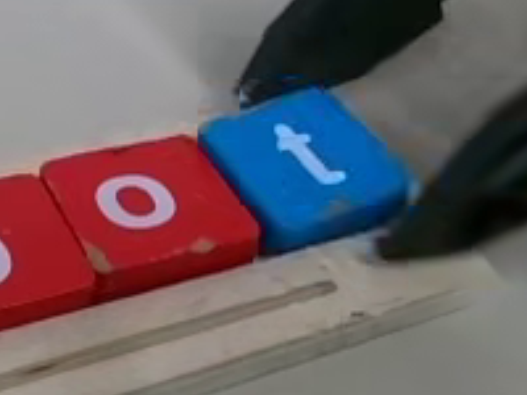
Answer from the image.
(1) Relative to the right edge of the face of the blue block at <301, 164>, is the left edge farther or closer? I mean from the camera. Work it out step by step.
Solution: Normal (right, down, forward): [0.15, -0.73, -0.66]
Result: closer
